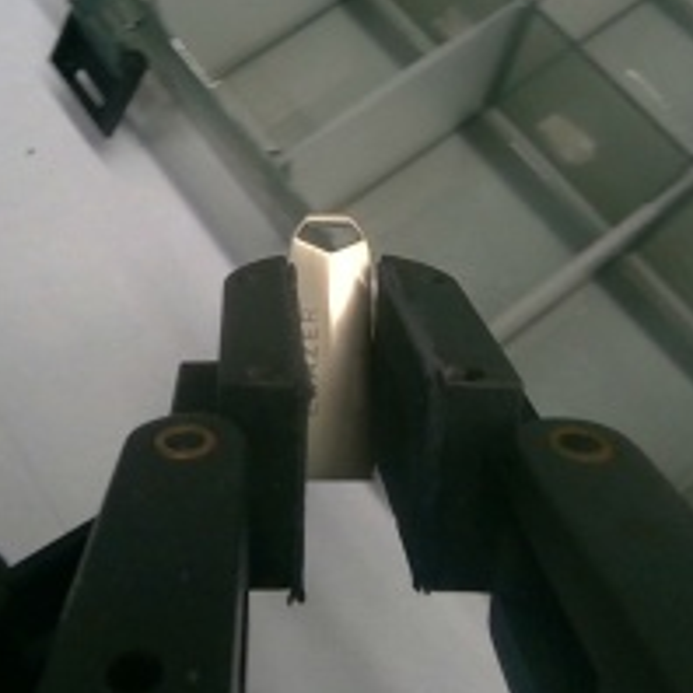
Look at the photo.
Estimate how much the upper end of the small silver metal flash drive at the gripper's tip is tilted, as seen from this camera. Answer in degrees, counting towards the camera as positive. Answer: 2
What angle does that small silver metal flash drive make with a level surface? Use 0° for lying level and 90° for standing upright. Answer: 15°.
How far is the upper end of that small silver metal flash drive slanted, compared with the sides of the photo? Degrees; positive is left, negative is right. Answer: 1
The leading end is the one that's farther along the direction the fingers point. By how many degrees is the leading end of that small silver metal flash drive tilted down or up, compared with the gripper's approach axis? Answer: 69° up.
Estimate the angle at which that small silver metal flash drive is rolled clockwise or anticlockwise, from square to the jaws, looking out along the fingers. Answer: 1° anticlockwise.
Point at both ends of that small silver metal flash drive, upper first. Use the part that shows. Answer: [335, 214] and [338, 477]
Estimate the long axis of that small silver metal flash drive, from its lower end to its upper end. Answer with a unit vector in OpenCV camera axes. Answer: x=-0.01, y=-1.00, z=-0.03
